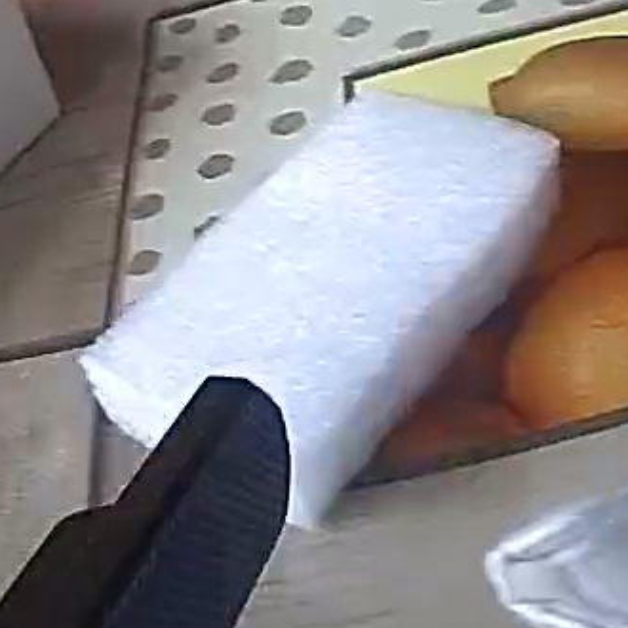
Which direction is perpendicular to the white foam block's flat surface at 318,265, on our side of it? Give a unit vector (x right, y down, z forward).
x=-0.27, y=-0.67, z=-0.70

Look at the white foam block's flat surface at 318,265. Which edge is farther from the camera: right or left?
The left edge.

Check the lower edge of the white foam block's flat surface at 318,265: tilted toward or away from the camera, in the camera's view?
Toward the camera.

